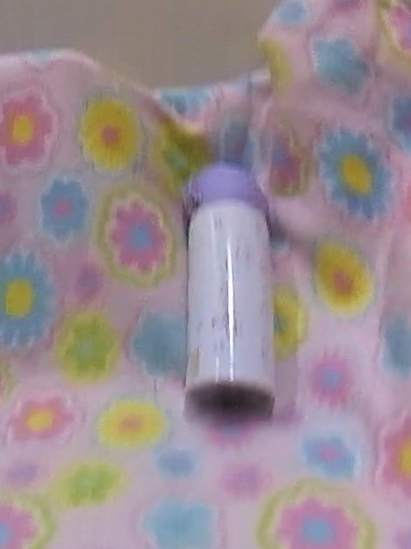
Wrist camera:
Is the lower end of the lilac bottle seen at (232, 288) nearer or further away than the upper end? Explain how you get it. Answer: Ends: lower (232, 412); upper (225, 164)
Axis, upper to lower (right, down, forward): (-0.01, 0.83, -0.55)
Result: Nearer
